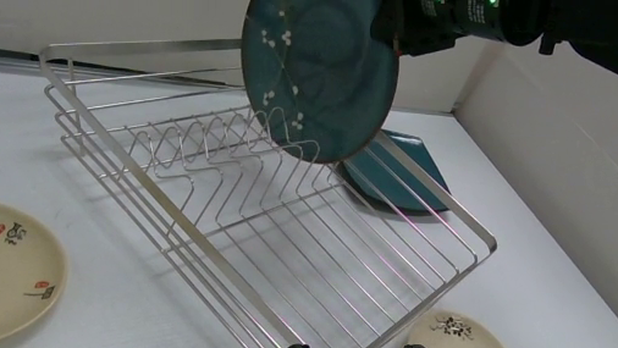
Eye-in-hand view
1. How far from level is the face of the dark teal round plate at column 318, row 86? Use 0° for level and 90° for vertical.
83 degrees.
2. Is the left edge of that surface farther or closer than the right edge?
Farther.
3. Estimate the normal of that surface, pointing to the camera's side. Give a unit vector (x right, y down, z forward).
x=-0.62, y=0.15, z=-0.77
